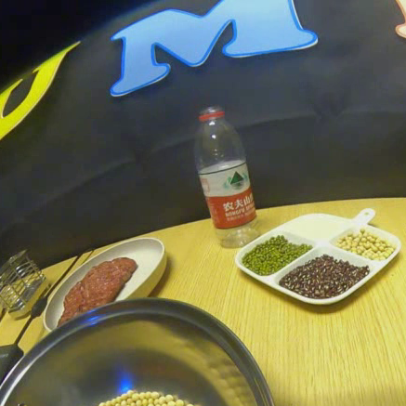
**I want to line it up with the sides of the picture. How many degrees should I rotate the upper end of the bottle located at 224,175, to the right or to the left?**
Turn it right by 12 degrees.

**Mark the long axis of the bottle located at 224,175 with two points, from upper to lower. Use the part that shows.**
212,106 and 241,246

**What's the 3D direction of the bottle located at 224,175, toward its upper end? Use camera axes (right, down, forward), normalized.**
(-0.25, -0.96, -0.14)

